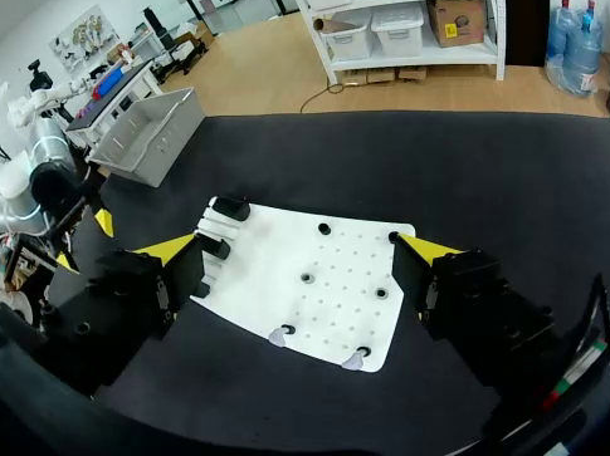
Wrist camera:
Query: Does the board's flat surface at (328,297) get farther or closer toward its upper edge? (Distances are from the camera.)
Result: Farther.
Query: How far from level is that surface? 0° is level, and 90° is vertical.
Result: 1°.
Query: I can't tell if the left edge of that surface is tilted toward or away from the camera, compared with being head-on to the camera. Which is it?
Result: Away.
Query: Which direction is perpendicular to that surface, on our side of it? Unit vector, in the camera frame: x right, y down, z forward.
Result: (-0.37, -0.40, -0.83)
